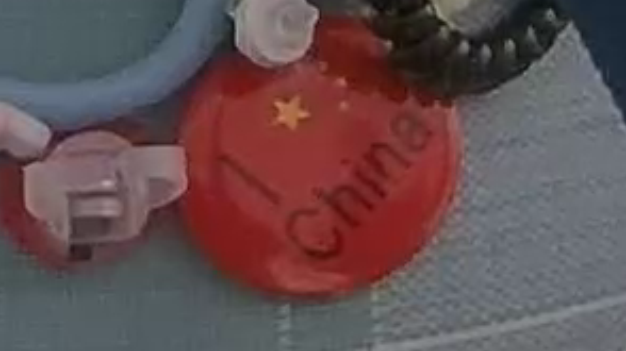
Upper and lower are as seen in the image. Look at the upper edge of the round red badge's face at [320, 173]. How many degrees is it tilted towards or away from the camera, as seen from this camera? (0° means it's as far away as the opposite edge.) away from the camera by 8 degrees
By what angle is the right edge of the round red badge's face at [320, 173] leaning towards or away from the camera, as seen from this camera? away from the camera by 19 degrees
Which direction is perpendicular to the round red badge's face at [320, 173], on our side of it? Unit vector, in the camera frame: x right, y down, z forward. (0.32, -0.12, -0.94)
